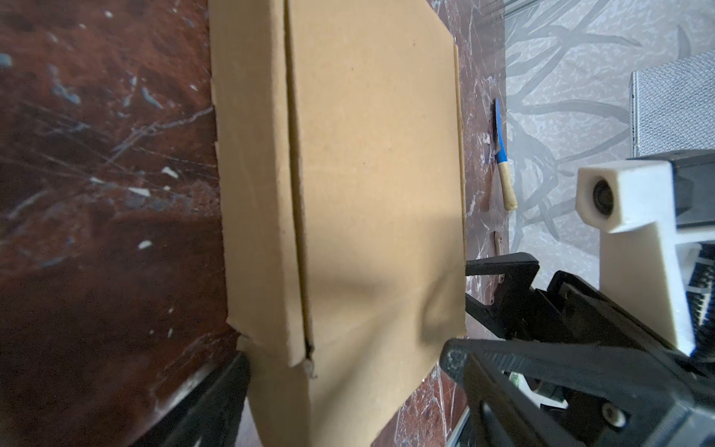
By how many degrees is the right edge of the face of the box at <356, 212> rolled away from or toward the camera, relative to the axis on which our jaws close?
Away by 48 degrees.
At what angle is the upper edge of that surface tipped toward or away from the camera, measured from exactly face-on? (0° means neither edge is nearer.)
Away by 3 degrees.
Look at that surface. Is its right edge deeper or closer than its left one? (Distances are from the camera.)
Deeper.
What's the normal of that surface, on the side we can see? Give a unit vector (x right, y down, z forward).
[0.75, -0.01, -0.66]
